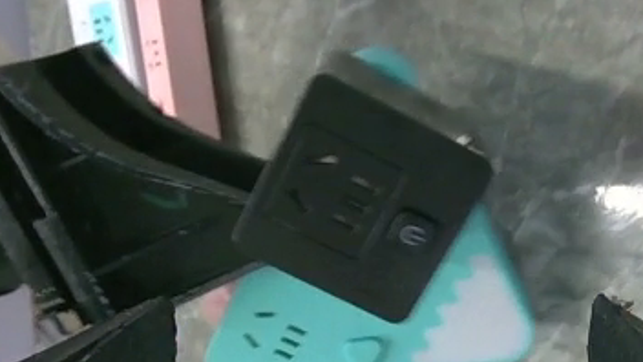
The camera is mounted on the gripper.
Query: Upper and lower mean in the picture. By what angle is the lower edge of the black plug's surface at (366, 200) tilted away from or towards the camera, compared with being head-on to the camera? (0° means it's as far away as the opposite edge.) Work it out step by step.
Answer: Normal (right, down, forward): [-0.07, 0.27, -0.96]
Result: 17° away
